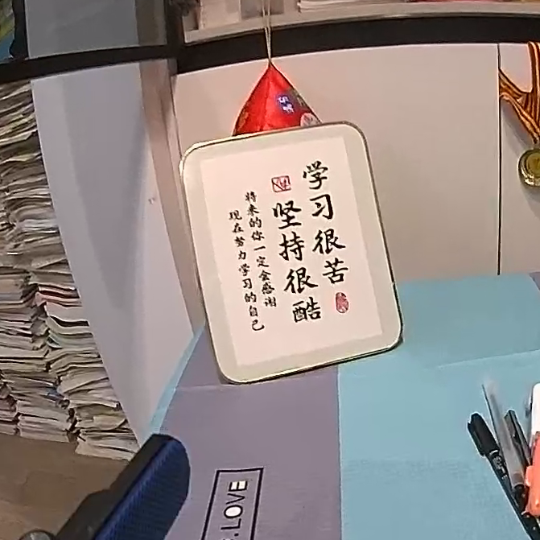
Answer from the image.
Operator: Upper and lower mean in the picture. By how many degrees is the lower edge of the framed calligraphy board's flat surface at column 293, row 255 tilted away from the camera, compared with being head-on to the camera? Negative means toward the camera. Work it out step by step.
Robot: Normal (right, down, forward): x=0.03, y=-0.06, z=-1.00
Result: -5
